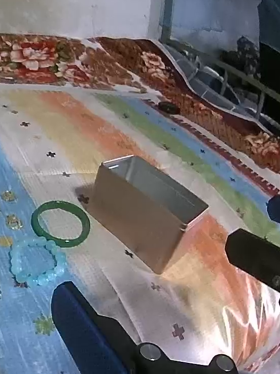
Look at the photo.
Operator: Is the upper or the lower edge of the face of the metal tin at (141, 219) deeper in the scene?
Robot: lower
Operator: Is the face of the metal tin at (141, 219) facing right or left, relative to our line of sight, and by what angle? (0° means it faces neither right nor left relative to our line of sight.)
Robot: left by 32°
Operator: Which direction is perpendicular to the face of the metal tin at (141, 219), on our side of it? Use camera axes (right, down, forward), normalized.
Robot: [-0.51, 0.17, -0.84]
